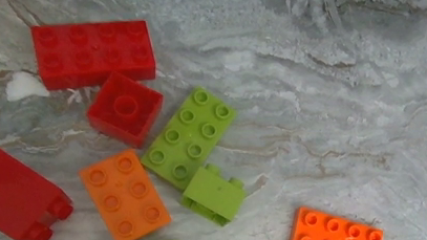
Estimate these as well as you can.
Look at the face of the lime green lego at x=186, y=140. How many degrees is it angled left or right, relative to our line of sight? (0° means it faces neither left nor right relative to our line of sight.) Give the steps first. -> Normal (right, down, forward): [0.18, -0.34, -0.92]
Result: Right by 7 degrees
